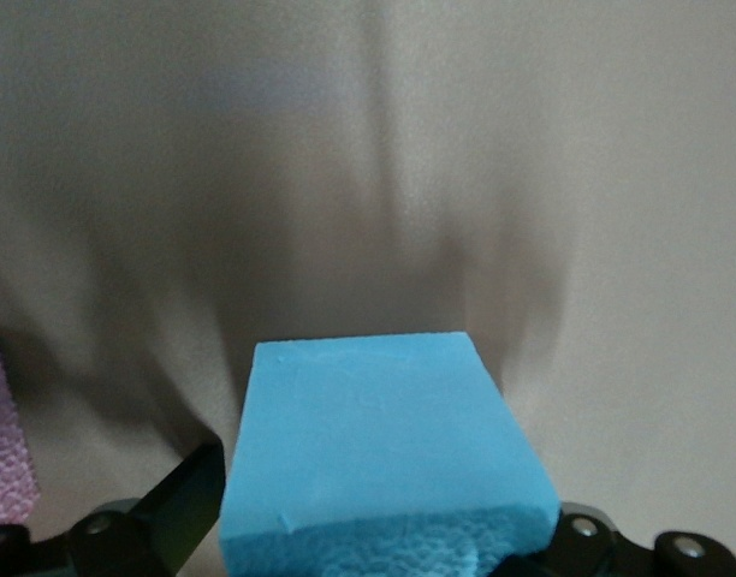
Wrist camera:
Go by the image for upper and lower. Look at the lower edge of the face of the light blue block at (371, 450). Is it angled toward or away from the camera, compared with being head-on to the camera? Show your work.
Normal (right, down, forward): x=0.01, y=-0.88, z=-0.47
Result: toward

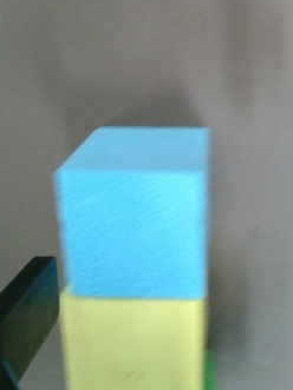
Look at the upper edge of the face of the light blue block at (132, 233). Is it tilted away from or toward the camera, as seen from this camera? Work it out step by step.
Normal (right, down, forward): x=-0.16, y=0.38, z=-0.91
Result: toward

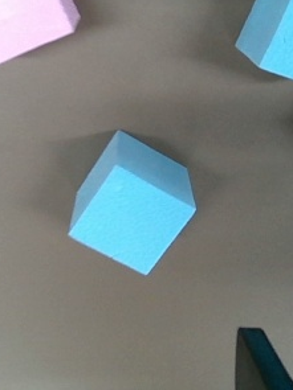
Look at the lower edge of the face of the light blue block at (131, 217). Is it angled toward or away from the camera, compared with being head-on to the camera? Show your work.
Normal (right, down, forward): x=0.05, y=0.46, z=-0.89
Result: away

